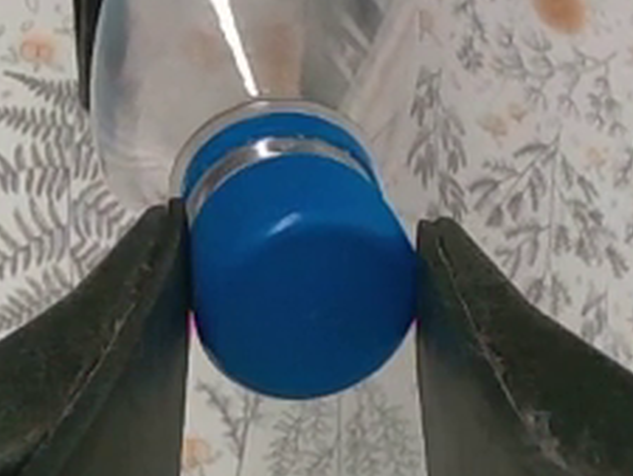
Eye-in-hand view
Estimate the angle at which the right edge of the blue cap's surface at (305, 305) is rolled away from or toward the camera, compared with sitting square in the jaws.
Away by 7 degrees.
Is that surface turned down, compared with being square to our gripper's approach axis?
No.
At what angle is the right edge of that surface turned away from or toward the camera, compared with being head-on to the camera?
Away by 7 degrees.
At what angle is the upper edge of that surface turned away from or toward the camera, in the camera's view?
Toward by 37 degrees.
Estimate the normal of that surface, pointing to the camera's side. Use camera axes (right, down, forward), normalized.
x=0.11, y=0.56, z=-0.82
